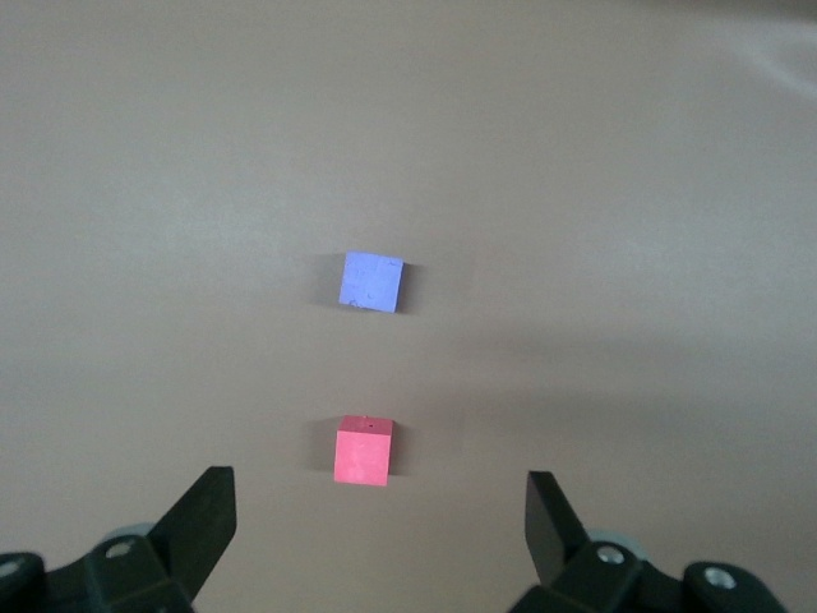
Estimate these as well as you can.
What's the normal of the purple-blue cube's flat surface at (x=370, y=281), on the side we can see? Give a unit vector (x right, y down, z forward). [0.02, 0.04, -1.00]
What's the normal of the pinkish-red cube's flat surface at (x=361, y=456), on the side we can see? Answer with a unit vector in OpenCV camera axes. [-0.02, 0.05, -1.00]
